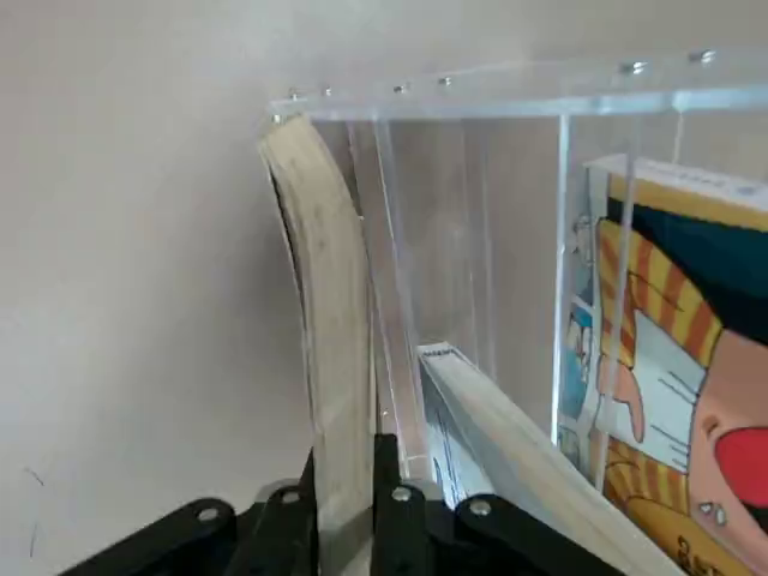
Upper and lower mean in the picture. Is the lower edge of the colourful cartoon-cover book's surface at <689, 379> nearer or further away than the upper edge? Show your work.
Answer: Normal (right, down, forward): (-0.95, 0.23, -0.21)
Result: further away
